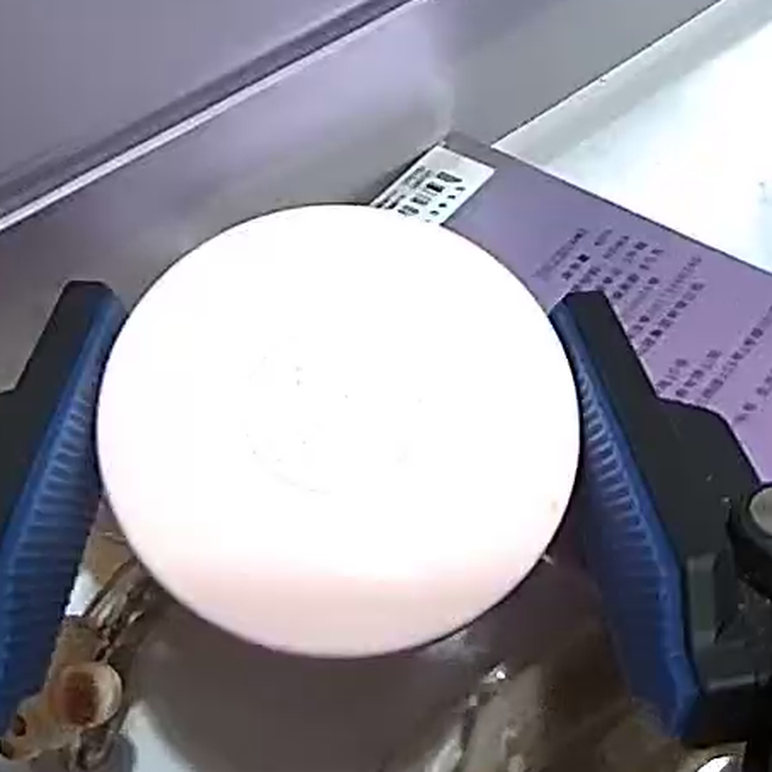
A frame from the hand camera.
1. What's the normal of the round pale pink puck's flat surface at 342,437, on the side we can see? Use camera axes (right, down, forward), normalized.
(0.03, -0.34, -0.94)
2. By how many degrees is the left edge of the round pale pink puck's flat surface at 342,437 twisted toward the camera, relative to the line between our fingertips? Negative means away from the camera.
-2
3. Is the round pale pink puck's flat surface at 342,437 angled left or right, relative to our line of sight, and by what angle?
0 degrees.
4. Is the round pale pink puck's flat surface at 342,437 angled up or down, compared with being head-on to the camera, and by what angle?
Up by 17 degrees.
